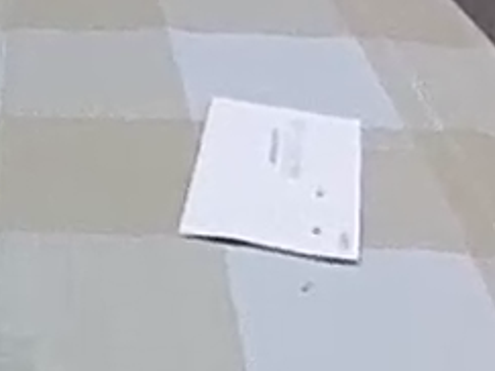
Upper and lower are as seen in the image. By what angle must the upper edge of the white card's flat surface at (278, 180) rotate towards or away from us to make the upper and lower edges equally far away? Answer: Turn it 64° towards us.
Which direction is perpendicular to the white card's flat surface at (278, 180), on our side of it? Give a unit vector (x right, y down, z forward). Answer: (0.08, -0.89, -0.44)
